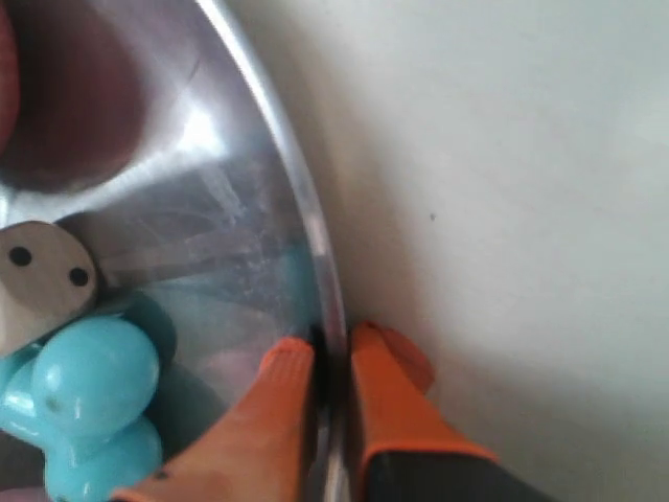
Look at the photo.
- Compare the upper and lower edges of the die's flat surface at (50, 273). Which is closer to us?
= lower
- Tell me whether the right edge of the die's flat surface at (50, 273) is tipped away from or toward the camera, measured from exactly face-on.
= away
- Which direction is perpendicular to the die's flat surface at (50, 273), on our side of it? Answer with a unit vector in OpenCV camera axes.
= (0.75, -0.20, -0.63)
